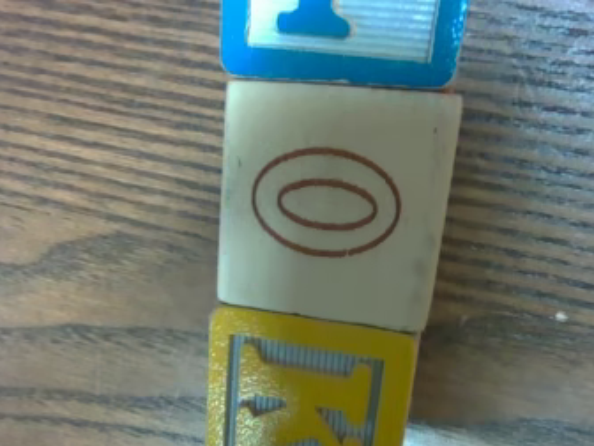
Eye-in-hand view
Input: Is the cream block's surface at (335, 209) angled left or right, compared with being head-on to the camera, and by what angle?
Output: 7° left
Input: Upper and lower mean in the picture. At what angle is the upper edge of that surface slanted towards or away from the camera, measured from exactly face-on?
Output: 9° towards
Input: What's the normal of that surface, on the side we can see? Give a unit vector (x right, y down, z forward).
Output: x=-0.19, y=0.18, z=-0.96
